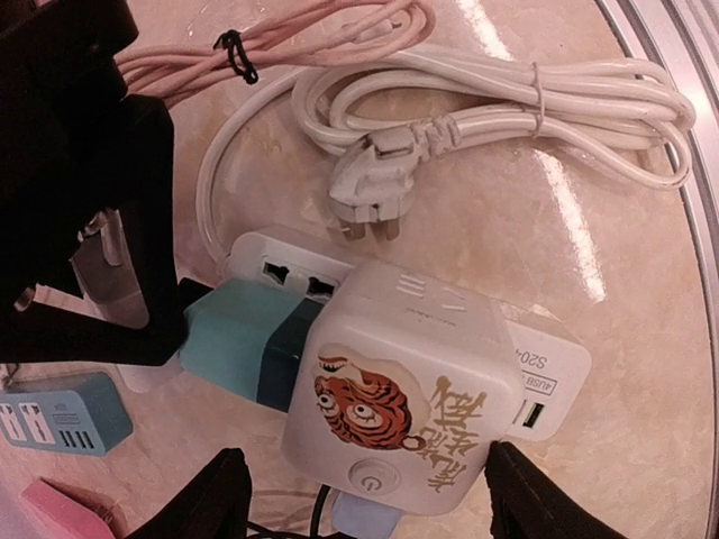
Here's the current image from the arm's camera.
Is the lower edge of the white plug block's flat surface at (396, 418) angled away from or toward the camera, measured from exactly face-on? Away from the camera.
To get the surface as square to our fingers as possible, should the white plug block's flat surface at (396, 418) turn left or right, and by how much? Turn it 11 degrees right.
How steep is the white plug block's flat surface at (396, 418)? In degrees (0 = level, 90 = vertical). 2 degrees.
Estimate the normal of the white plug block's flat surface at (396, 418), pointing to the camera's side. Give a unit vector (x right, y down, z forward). (-0.19, 0.17, -0.97)
